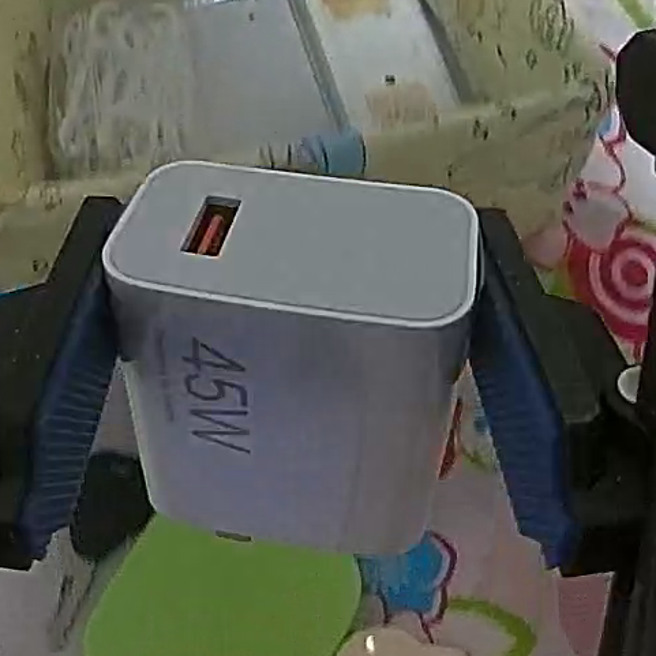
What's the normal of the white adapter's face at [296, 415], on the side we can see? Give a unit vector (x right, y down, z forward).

x=-0.14, y=0.69, z=-0.71

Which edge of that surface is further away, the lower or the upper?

the lower edge

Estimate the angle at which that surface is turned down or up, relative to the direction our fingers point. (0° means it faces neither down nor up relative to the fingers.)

down by 7°

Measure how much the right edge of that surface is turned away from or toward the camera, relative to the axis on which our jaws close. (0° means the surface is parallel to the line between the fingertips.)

toward the camera by 11°

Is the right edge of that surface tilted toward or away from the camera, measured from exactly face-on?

toward the camera

